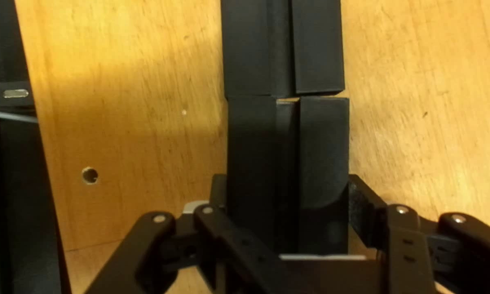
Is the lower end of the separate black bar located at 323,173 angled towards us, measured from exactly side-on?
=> Nope.
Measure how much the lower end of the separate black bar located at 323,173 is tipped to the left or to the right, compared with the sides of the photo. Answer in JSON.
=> {"direction": "right", "degrees": 2}
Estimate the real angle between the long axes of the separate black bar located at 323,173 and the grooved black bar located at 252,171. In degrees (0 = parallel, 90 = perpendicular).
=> 3°.
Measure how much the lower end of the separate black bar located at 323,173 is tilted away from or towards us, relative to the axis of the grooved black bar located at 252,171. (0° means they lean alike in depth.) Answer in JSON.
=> {"direction": "away", "degrees": 3}
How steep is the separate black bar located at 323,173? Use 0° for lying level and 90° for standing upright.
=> 6°.
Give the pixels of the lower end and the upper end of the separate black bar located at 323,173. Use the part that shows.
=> 325,254 and 321,95
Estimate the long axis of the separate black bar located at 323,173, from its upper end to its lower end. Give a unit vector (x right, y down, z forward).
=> (0.05, 1.00, 0.07)
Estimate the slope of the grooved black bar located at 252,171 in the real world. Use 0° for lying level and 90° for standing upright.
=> 3°.
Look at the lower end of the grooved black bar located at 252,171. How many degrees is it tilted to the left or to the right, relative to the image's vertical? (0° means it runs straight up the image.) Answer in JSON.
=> {"direction": "right", "degrees": 1}
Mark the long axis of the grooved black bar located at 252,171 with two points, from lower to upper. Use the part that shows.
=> 254,249 and 250,96
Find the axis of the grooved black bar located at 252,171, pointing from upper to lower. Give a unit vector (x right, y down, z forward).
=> (0.03, 1.00, 0.03)
